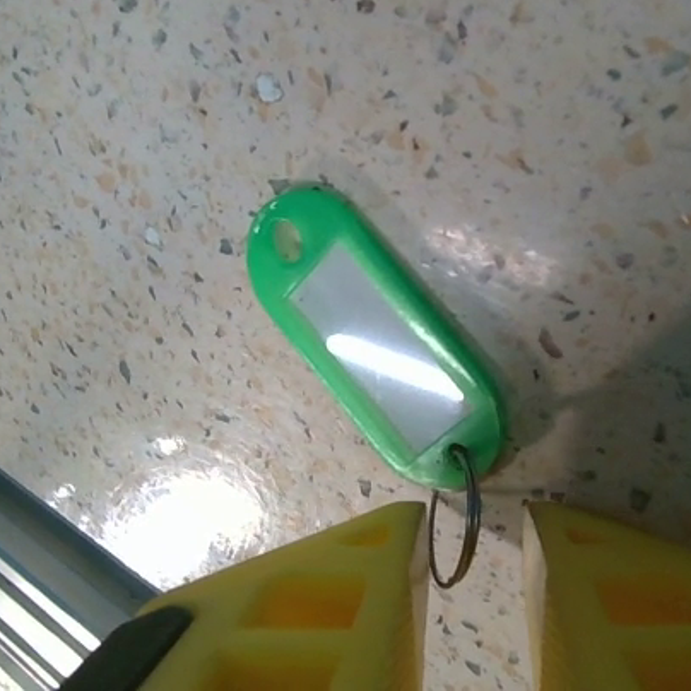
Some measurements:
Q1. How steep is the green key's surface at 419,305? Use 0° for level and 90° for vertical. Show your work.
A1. Normal (right, down, forward): [-0.61, 0.36, -0.70]
Up: [-0.63, 0.38, -0.68]
Result: 2°

